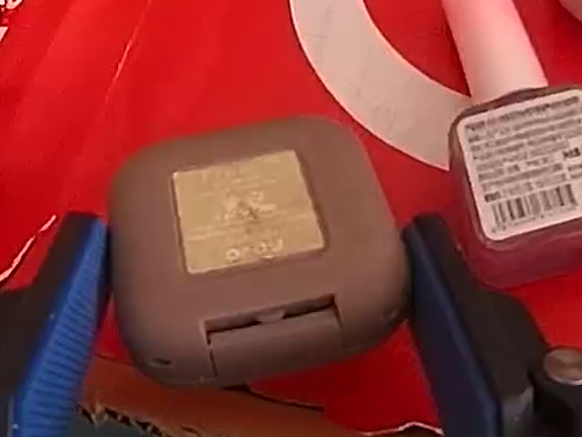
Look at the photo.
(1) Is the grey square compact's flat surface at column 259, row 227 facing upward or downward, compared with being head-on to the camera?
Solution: up
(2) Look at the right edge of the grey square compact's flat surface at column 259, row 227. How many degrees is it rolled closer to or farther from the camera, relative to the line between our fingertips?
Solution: 7 degrees closer
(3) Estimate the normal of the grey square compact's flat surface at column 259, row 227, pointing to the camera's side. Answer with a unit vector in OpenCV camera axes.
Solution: x=-0.08, y=-0.55, z=-0.83
